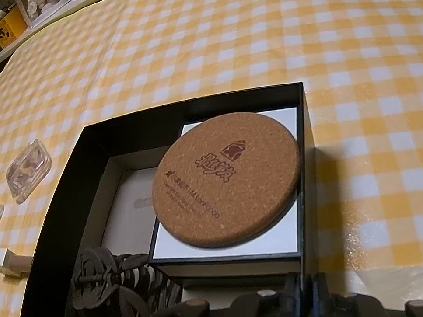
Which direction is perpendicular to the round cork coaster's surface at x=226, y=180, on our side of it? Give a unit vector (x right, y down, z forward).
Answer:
x=-0.38, y=-0.60, z=-0.70
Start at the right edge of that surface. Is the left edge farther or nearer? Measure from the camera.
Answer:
farther
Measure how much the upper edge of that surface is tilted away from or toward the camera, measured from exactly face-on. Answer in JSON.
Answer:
{"direction": "away", "degrees": 36}
